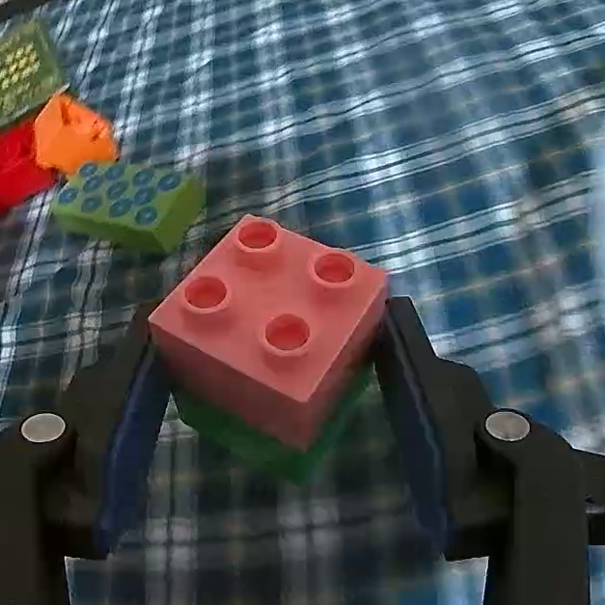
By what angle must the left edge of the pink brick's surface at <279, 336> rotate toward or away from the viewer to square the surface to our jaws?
turn it toward the viewer by 4 degrees
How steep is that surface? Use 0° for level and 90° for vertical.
14 degrees
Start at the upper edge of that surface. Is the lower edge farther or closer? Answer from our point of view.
closer
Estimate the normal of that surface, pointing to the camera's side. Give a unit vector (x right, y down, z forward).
(-0.03, -0.52, -0.85)
